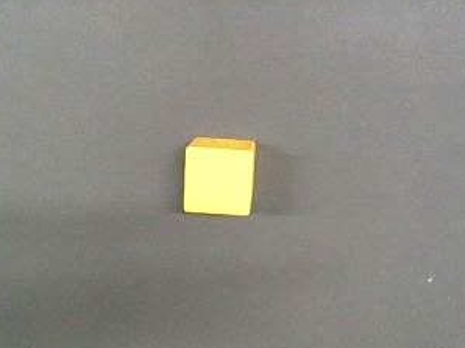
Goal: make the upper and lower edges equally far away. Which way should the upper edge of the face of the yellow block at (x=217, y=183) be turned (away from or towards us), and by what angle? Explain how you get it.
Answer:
Normal (right, down, forward): (-0.06, 0.24, -0.97)
Result: turn it away from us by 15 degrees
